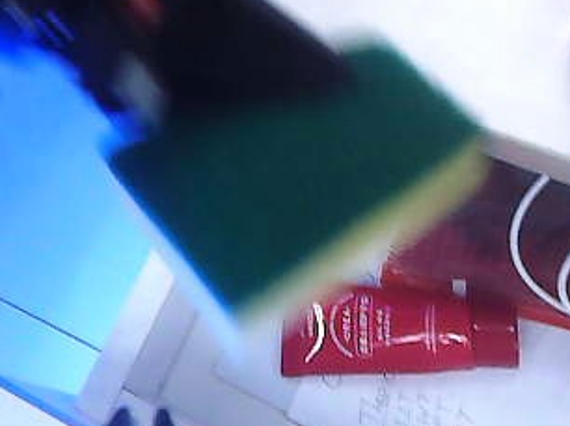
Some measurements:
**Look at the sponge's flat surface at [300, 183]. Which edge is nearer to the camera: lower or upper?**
lower

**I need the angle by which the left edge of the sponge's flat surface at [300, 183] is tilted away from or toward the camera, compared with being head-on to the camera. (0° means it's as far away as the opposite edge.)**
9 deg toward

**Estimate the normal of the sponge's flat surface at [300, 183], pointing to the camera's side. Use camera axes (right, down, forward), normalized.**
(0.13, -0.44, -0.89)

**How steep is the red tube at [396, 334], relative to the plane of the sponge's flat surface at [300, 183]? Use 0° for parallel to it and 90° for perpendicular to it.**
21 deg

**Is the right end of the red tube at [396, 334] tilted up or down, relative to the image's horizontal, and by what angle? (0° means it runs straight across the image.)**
3 deg up

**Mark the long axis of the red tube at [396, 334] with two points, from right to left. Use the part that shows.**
[518, 328] and [280, 340]

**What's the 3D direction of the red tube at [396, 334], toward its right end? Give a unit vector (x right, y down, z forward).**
(0.97, -0.10, -0.22)

